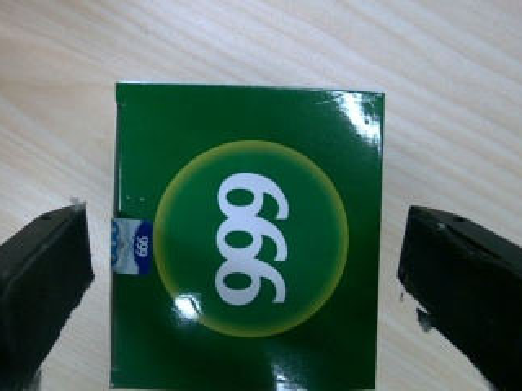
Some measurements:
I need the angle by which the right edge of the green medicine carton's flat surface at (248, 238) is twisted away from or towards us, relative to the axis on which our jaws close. 0°
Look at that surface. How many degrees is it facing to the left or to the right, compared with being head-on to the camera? right by 7°
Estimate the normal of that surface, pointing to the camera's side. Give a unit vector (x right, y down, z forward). x=0.15, y=0.02, z=-0.99
